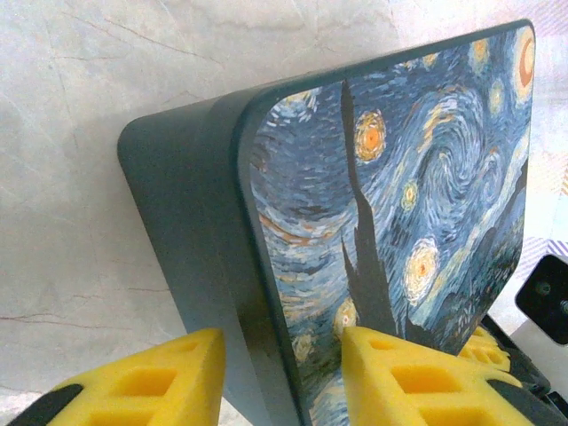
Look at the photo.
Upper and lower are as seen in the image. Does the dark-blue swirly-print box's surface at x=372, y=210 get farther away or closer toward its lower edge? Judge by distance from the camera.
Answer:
Farther away.
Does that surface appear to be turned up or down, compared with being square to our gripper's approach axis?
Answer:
Up.
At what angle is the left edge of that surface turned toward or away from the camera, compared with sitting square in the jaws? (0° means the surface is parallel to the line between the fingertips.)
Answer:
Toward by 41 degrees.
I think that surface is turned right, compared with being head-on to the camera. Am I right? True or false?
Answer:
True.
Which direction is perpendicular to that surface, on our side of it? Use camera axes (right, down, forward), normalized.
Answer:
[0.66, 0.15, -0.73]
